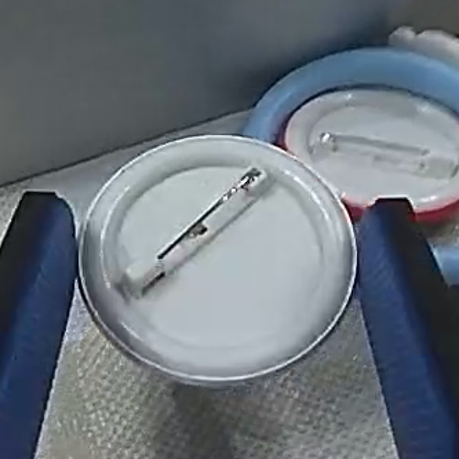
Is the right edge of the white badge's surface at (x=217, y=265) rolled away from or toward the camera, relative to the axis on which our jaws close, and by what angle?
2 degrees toward the camera
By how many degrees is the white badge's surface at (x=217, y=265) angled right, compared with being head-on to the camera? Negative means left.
-1
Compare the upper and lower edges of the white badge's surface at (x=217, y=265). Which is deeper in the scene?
the upper edge
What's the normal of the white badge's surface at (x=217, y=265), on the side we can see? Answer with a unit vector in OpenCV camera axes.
(0.00, -0.47, -0.88)
